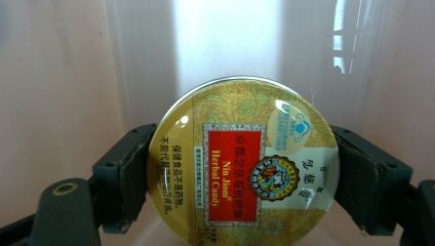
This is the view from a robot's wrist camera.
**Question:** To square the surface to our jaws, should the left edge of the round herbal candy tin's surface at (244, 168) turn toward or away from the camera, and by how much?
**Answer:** 0°

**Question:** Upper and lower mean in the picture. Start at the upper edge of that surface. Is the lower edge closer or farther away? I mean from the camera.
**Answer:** farther away

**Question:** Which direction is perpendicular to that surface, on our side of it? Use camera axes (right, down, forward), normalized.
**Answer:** x=0.01, y=0.17, z=-0.98

